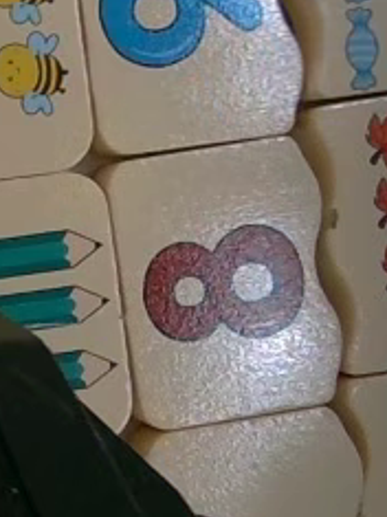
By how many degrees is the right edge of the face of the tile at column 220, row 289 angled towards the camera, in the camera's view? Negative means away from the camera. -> -33
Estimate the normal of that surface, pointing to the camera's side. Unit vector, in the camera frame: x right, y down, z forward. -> x=0.52, y=0.04, z=-0.85
